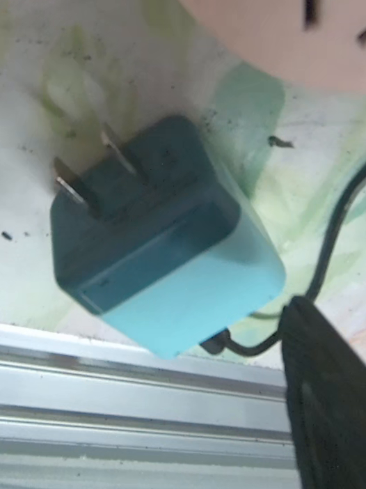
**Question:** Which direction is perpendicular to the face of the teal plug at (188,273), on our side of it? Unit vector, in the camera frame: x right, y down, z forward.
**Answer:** [0.28, 0.76, -0.59]

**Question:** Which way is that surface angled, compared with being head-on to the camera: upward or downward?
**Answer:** downward

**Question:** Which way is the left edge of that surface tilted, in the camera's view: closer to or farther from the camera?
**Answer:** closer to the camera

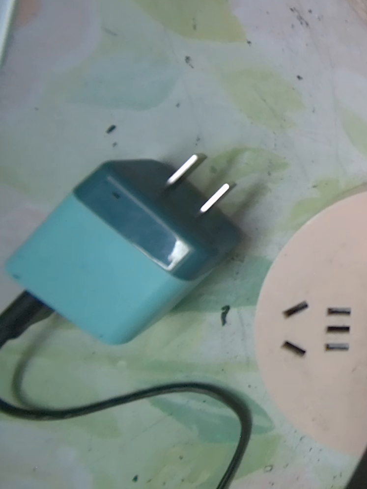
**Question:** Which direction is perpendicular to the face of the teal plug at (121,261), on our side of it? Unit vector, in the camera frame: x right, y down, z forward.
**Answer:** [-0.47, 0.25, -0.84]

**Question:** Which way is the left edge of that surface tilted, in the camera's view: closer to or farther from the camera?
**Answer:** farther from the camera

